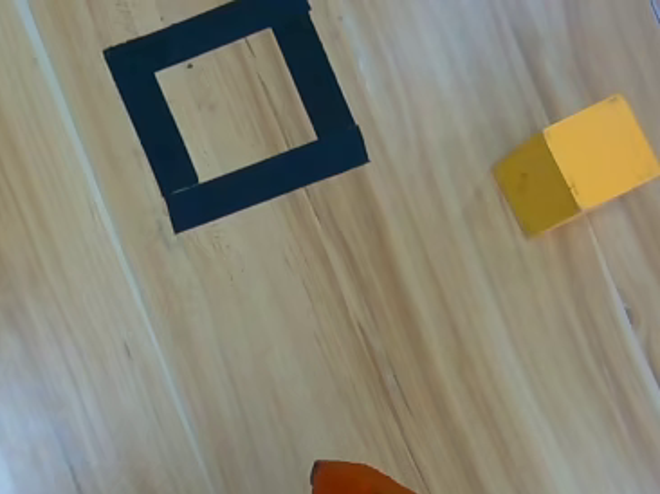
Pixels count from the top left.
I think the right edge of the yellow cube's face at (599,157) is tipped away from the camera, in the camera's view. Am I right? Yes.
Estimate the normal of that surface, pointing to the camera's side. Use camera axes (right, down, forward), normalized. x=0.26, y=-0.26, z=-0.93
